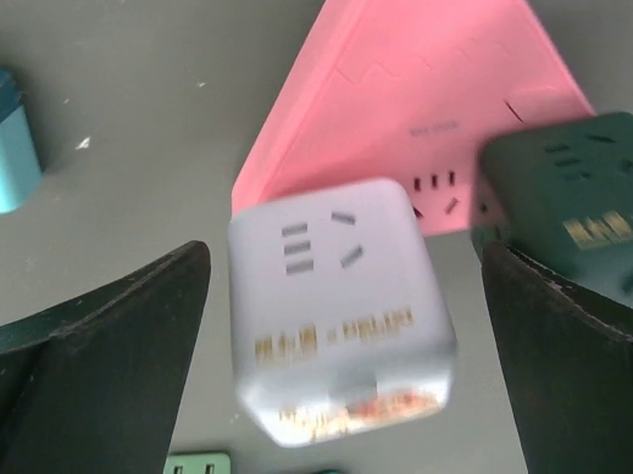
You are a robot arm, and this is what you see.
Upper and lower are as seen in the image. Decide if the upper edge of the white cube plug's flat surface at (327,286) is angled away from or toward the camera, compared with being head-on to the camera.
away

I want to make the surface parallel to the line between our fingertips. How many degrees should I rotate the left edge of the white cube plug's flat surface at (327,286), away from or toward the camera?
turn it toward the camera by 5°

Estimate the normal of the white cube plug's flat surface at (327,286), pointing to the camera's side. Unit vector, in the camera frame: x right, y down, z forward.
x=-0.14, y=-0.53, z=-0.83

